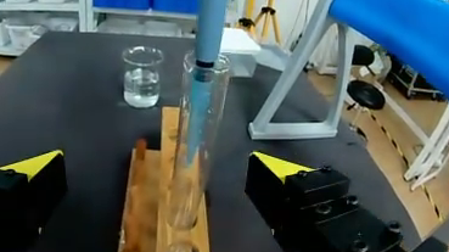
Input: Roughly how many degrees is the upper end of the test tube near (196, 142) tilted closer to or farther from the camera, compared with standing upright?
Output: 2 deg farther
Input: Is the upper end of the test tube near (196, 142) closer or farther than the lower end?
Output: Closer
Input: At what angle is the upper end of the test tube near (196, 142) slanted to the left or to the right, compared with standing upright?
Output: 2 deg left
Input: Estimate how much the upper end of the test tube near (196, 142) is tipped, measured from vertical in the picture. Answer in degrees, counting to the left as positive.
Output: -10
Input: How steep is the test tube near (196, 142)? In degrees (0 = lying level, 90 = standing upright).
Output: 88 deg
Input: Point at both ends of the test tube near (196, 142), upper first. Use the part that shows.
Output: (210, 53) and (179, 229)
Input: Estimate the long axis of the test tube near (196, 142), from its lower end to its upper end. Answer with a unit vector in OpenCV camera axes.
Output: (0.17, -0.78, -0.61)
